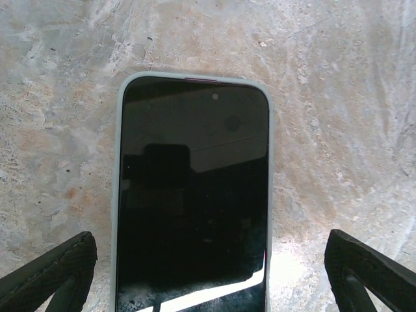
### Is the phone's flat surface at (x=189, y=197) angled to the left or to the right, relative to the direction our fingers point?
Right.

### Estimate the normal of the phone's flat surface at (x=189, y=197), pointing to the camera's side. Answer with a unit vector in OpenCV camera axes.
x=0.21, y=-0.02, z=-0.98

